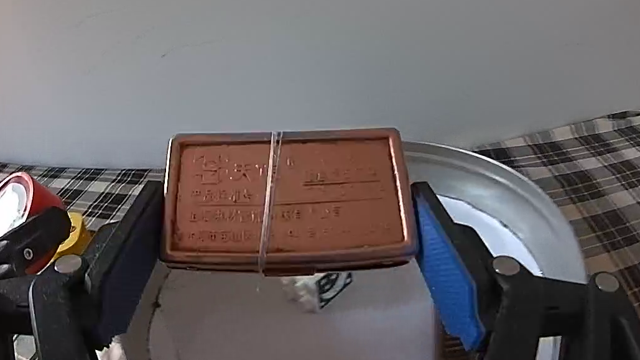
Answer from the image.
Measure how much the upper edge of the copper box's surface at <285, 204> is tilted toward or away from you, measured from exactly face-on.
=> Away by 18 degrees.
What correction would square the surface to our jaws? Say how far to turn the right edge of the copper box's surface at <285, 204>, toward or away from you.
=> Turn it away from me by 2 degrees.
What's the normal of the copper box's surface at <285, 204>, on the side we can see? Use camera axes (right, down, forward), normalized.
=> x=0.05, y=-0.37, z=-0.93
